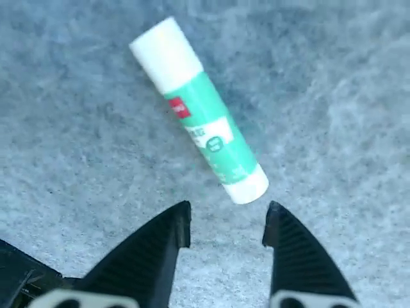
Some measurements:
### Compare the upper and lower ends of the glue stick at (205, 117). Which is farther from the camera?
the lower end

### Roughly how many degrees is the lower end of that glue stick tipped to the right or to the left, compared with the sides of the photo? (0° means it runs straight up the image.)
33 degrees to the right

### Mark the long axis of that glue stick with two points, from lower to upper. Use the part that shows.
(257, 198) and (148, 29)

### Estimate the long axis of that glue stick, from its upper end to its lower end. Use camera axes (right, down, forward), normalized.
(0.52, 0.76, 0.40)

